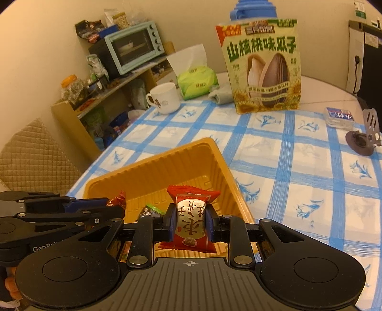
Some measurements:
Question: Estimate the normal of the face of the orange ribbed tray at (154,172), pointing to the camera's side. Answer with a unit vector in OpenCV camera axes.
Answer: x=0.12, y=0.41, z=-0.90

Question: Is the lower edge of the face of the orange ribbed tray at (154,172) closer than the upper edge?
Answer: no

